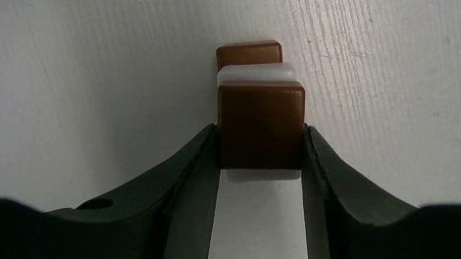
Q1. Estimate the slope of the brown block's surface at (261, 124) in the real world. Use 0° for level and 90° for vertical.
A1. 4°

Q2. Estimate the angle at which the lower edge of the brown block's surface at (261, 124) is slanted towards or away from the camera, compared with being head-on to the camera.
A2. 13° away

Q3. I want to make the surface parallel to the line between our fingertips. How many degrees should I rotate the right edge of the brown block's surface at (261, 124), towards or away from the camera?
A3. Turn it 1° away from the camera

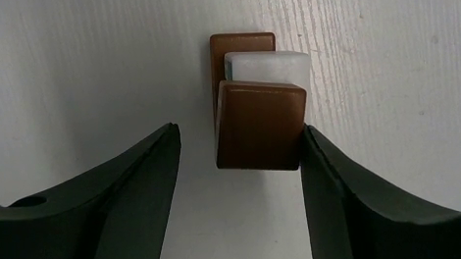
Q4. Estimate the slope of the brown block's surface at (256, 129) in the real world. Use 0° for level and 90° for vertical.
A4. 9°

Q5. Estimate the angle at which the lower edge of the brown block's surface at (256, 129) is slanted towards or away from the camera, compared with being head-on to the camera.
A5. 21° away

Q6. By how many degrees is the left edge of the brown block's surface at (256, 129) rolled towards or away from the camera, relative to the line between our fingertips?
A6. 0°

